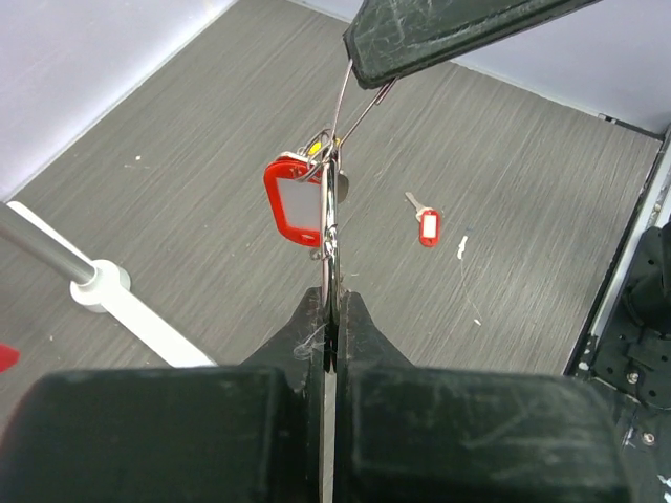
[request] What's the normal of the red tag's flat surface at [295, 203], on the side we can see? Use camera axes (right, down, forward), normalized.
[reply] [-0.26, 0.79, -0.56]
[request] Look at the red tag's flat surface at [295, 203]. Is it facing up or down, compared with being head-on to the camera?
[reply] down
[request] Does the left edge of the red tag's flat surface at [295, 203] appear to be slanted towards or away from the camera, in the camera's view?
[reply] away from the camera
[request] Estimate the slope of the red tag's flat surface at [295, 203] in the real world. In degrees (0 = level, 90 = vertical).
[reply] 81 deg
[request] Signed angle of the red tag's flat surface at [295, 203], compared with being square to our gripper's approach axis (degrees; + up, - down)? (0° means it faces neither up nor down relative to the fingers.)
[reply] -5
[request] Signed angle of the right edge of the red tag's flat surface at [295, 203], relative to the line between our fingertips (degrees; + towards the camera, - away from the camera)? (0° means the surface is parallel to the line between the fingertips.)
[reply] 15
